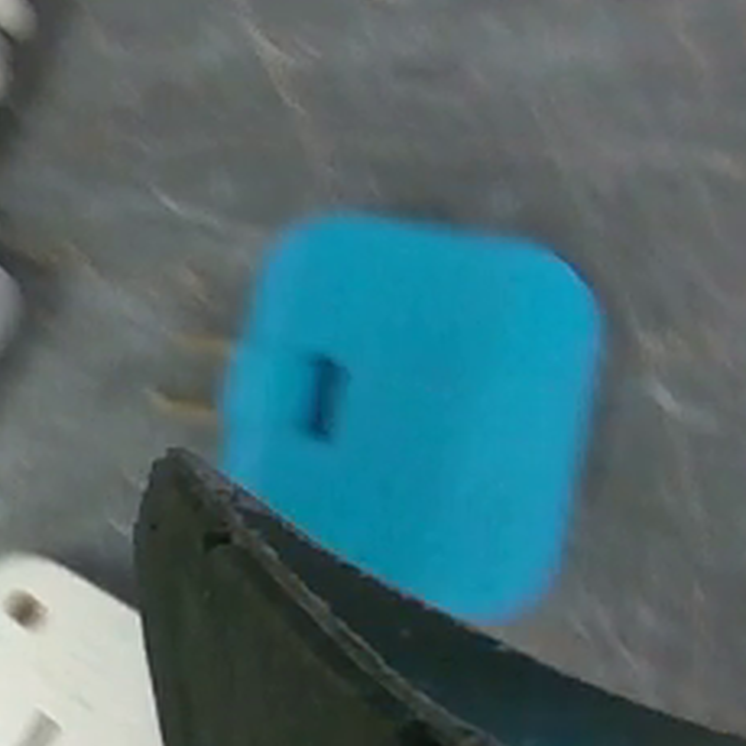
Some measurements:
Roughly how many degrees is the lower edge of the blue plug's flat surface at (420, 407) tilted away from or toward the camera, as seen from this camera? 4 deg toward the camera.
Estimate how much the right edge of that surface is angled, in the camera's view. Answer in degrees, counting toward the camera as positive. -3
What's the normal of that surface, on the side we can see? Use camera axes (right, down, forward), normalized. x=0.02, y=-0.09, z=-1.00
